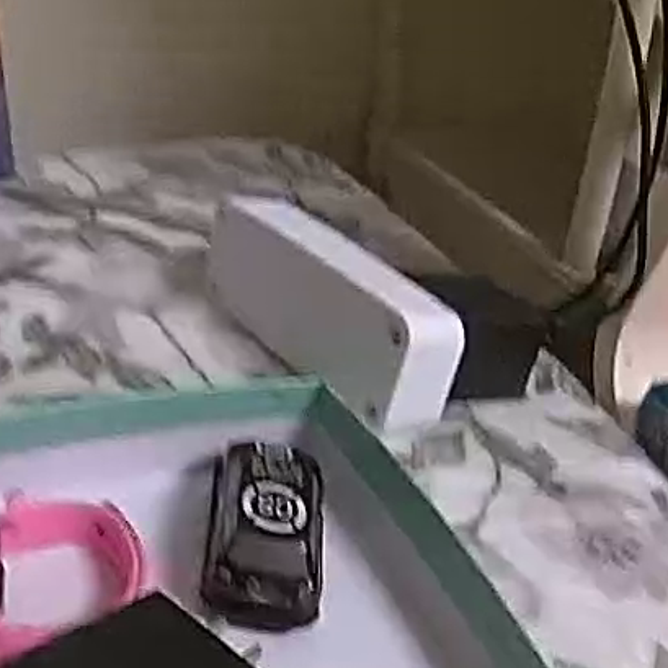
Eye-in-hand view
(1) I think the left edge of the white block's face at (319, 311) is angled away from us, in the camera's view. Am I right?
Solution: yes
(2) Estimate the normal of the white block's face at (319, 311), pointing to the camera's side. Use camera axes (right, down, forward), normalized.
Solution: x=-0.75, y=0.05, z=-0.66
